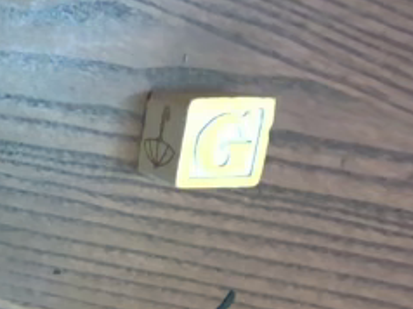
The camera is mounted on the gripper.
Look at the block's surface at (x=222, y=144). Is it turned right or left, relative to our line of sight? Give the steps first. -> Normal (right, down, forward): (0.48, 0.16, -0.86)
Result: right
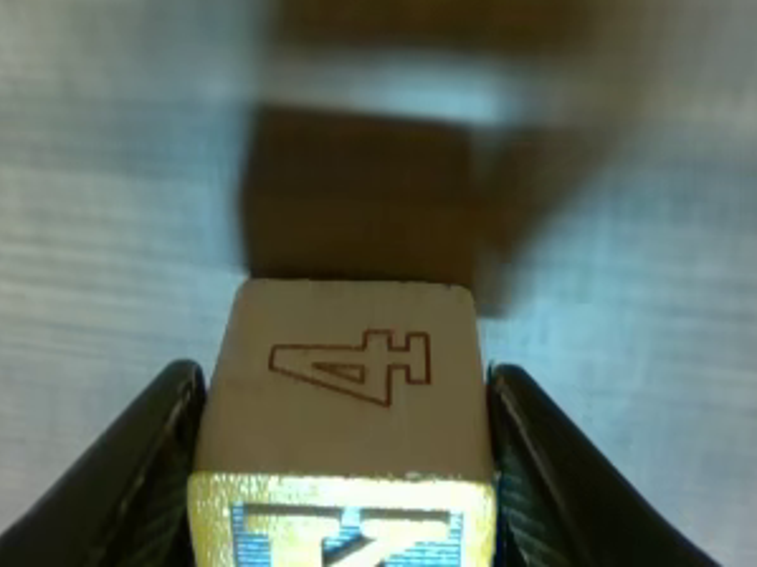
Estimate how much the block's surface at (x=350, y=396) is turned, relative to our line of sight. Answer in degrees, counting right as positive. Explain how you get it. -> Normal (right, down, forward): (0.01, -0.80, -0.60)
Result: -1
